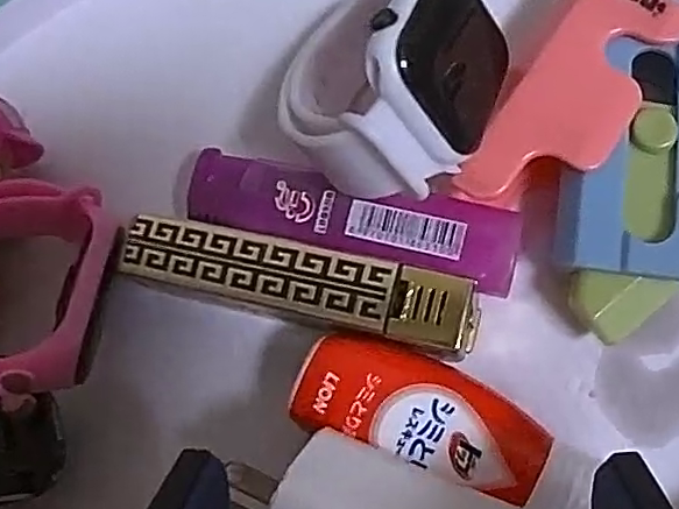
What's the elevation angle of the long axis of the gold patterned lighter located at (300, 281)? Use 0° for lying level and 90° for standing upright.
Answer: 1°.
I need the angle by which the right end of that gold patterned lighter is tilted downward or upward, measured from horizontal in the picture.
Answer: Down by 13°.
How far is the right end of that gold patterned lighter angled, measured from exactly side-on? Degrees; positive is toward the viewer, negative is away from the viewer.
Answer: 20
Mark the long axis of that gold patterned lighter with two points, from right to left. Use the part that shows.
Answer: (478, 323) and (122, 238)
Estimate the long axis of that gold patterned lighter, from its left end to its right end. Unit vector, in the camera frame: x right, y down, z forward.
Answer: (0.94, 0.21, -0.28)
